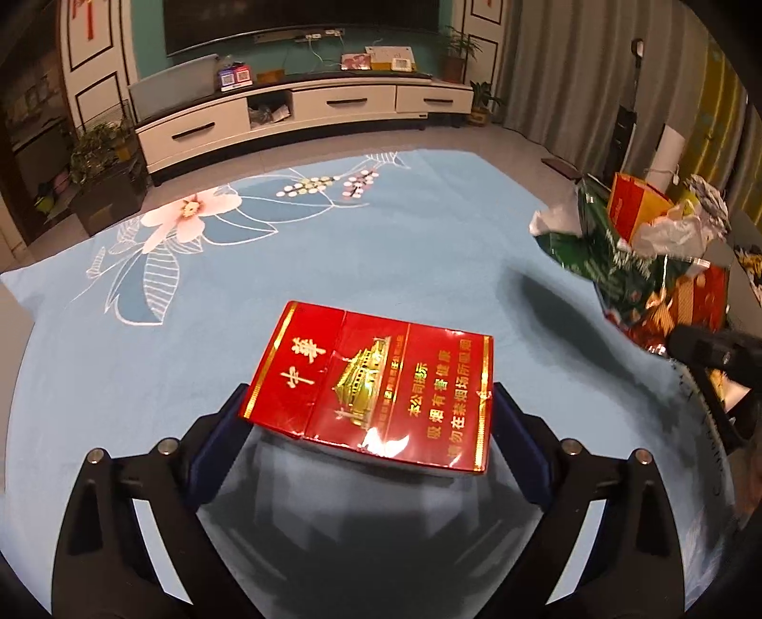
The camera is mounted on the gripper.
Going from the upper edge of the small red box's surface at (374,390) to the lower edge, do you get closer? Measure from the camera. Yes.
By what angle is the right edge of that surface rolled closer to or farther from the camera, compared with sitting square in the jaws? 2° closer.
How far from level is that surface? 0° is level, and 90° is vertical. 3°.
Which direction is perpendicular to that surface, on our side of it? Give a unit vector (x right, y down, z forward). x=0.02, y=-0.58, z=-0.81
